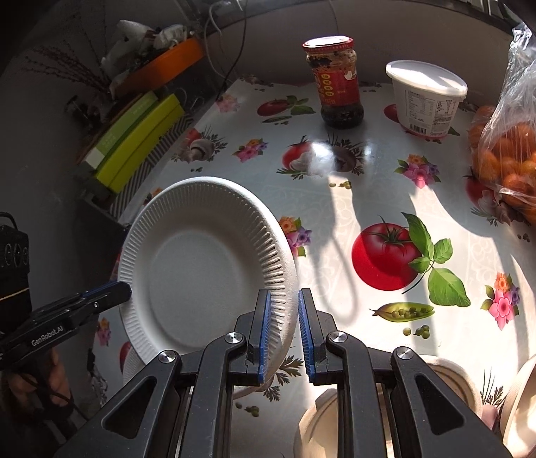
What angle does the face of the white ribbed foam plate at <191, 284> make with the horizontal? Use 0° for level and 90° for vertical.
17 deg
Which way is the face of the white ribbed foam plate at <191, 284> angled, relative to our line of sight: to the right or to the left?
to the left
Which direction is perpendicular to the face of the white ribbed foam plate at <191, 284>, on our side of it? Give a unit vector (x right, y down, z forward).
x=-0.31, y=-0.22, z=-0.92
